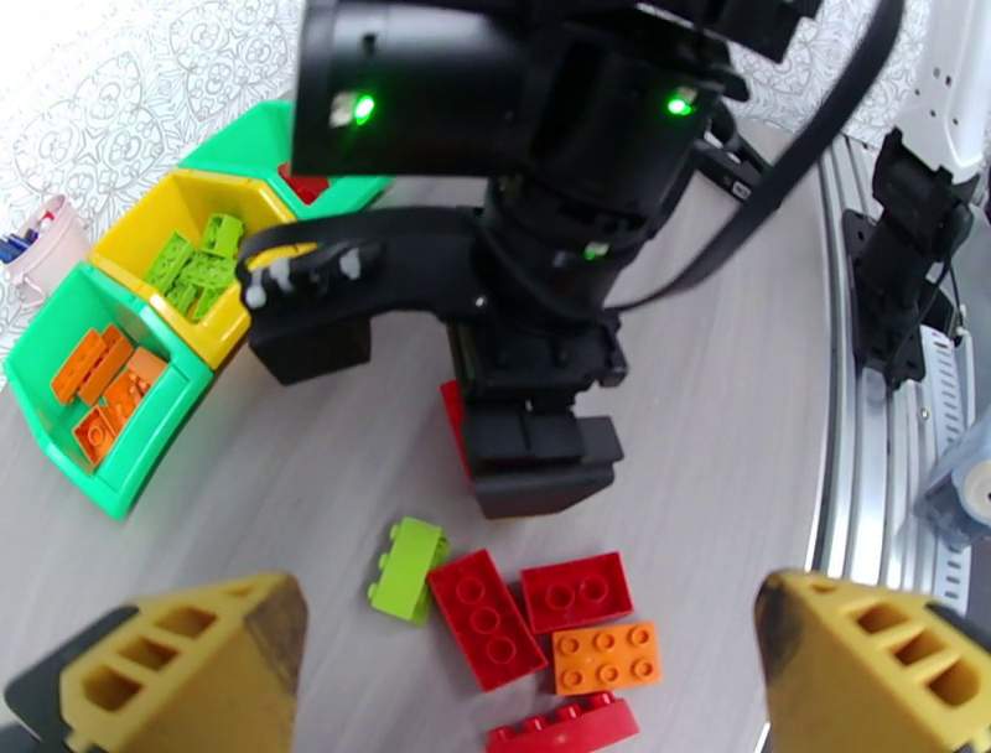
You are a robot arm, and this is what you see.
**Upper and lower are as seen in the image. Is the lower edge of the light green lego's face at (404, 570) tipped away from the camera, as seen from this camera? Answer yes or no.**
No.

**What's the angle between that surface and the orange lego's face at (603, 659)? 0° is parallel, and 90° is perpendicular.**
3°.

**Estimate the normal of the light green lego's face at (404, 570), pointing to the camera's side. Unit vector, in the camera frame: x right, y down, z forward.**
(-0.03, -0.55, -0.83)

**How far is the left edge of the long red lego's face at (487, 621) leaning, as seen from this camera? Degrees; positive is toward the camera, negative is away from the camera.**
-7

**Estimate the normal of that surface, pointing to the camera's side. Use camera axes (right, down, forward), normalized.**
(-0.09, -0.55, -0.83)

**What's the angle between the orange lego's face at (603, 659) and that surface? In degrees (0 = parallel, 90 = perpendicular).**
2°.

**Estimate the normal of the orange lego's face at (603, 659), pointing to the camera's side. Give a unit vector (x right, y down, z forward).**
(-0.07, -0.53, -0.84)

